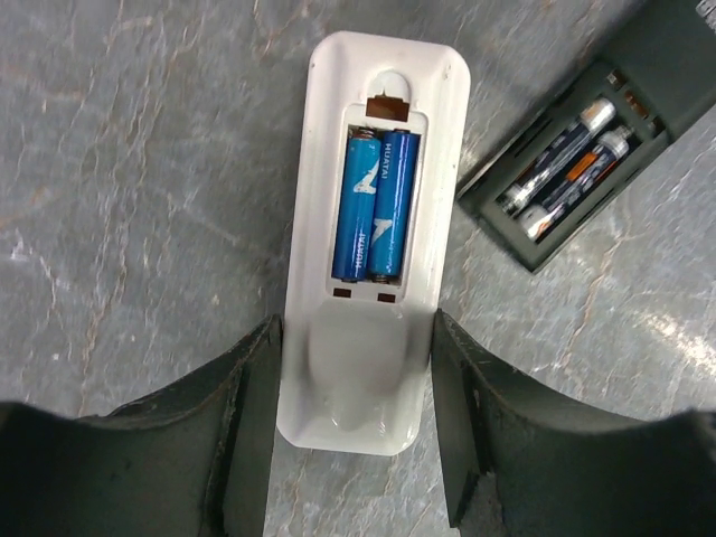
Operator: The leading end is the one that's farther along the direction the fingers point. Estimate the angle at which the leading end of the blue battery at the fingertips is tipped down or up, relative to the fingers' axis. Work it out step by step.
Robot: Ends: upper (365, 128); lower (348, 280)
Axis, lower to upper (right, down, forward): (0.11, -0.99, -0.13)
Fingers: (0.00, -0.76, 0.65)
Result: Up by 48 degrees
